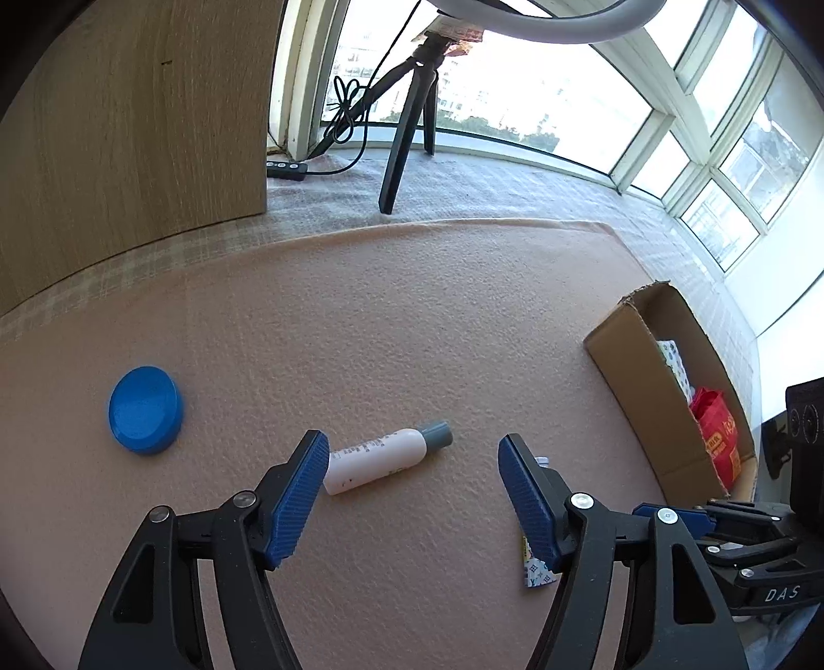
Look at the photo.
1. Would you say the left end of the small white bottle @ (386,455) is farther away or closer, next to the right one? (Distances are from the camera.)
Closer
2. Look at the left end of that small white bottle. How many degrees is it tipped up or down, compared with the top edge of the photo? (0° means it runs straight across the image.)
Down by 21 degrees
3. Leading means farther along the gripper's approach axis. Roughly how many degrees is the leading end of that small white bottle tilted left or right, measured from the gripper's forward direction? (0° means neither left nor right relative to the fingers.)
Right by 58 degrees
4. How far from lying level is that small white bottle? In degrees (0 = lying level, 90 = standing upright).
4 degrees
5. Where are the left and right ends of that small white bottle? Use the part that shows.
(321,478) and (450,429)
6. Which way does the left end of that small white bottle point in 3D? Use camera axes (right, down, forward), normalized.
x=-0.84, y=0.18, z=-0.51
